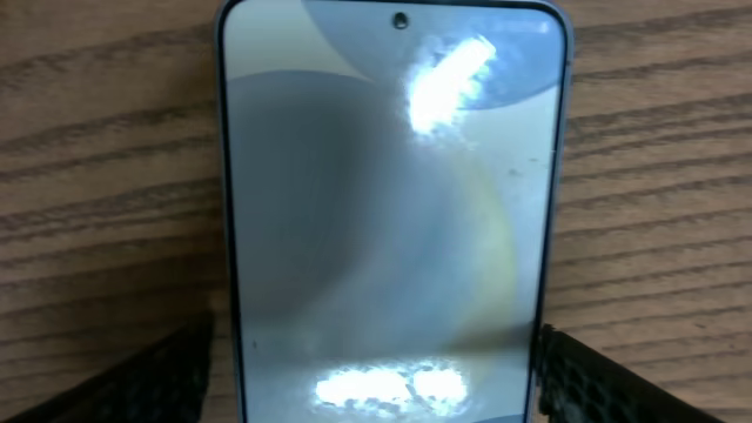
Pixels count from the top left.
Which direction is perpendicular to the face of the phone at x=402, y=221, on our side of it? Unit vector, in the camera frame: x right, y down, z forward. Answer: (0.09, 0.20, -0.98)
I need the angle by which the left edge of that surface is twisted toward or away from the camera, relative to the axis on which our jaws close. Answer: 5° toward
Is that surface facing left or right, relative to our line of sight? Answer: Right
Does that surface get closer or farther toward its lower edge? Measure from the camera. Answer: Farther
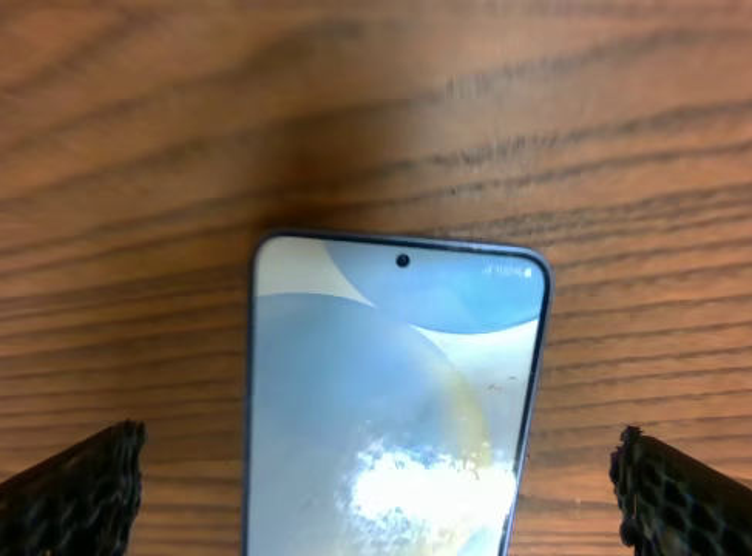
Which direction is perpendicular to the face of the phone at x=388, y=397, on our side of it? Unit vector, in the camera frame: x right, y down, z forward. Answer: (-0.04, 0.21, -0.98)
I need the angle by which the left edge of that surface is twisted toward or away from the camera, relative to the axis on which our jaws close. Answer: 1° away
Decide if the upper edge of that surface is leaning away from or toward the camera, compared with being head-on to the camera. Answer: Toward
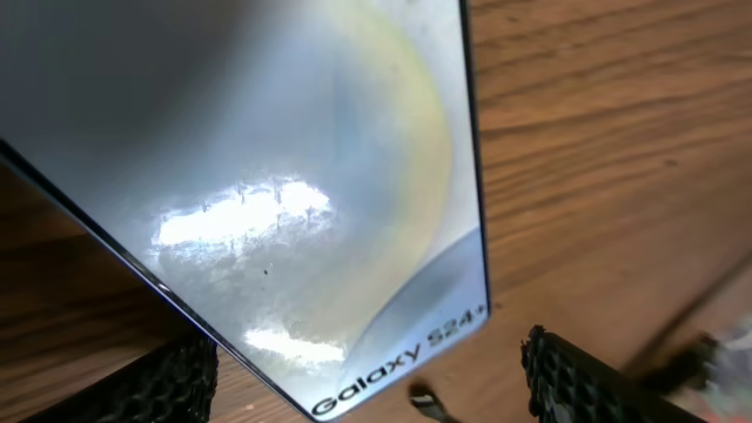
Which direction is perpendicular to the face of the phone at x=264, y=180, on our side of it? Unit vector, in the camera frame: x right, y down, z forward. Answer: (0.43, 0.52, -0.74)
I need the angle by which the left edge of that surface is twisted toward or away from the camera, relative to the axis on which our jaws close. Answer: 26° toward
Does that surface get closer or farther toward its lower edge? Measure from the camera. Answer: Farther
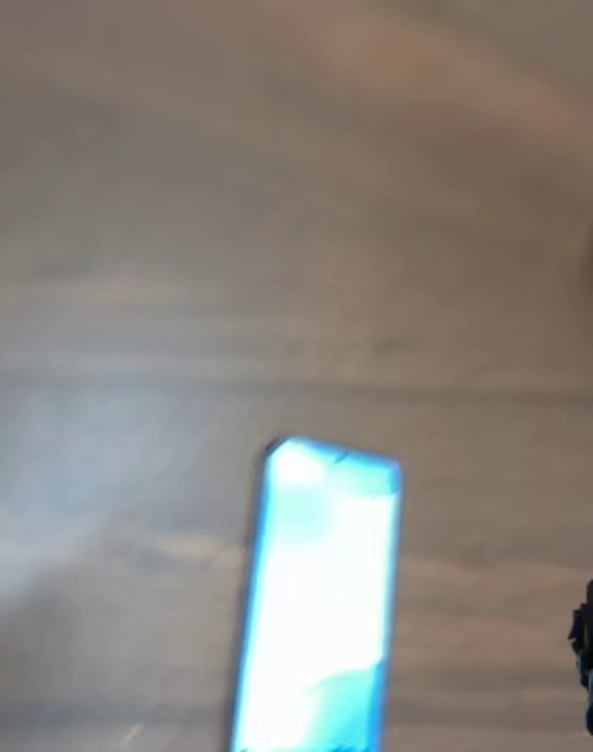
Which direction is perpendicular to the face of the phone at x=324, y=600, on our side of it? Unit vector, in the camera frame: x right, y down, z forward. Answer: (0.47, -0.23, -0.86)
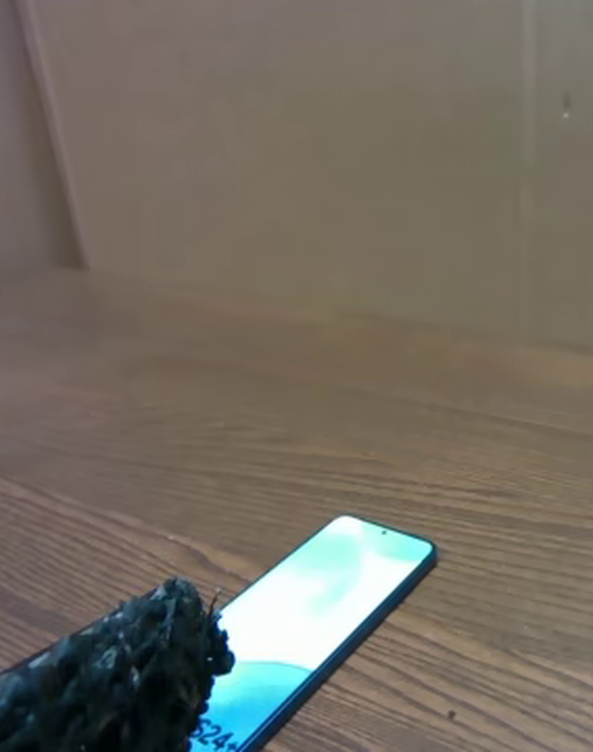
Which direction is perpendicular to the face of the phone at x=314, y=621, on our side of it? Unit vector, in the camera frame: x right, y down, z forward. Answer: (-0.17, -0.91, -0.38)
